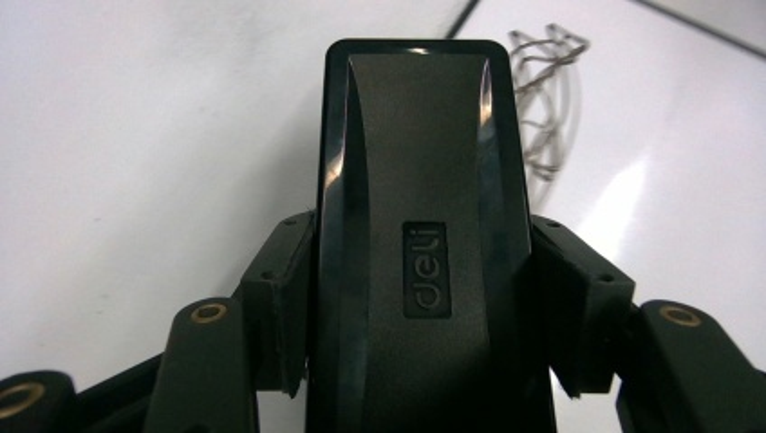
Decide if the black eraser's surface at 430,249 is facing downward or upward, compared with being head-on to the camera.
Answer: up
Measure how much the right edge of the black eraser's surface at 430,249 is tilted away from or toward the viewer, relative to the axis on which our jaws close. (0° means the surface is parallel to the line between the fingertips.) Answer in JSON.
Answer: {"direction": "away", "degrees": 2}
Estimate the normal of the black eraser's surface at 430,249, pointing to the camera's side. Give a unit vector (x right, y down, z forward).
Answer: (0.04, -0.33, -0.94)
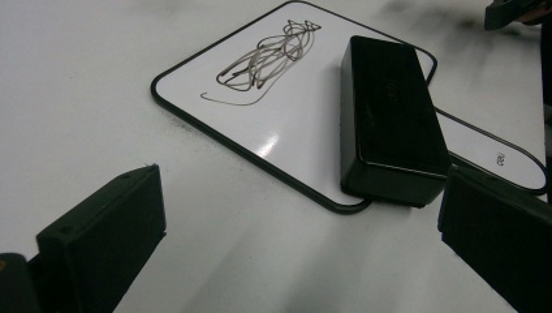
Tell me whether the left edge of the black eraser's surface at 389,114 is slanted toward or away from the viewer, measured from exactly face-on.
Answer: toward
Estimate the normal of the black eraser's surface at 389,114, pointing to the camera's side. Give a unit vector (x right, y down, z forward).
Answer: (0.12, -0.62, -0.78)
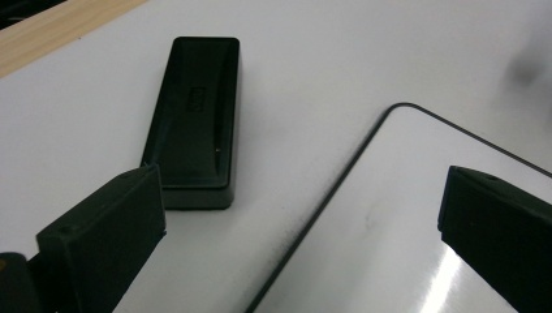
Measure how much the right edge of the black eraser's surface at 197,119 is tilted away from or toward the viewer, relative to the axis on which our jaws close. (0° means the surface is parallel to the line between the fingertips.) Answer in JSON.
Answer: {"direction": "away", "degrees": 2}
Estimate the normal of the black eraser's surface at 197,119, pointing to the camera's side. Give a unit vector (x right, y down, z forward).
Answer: (0.03, -0.50, -0.86)
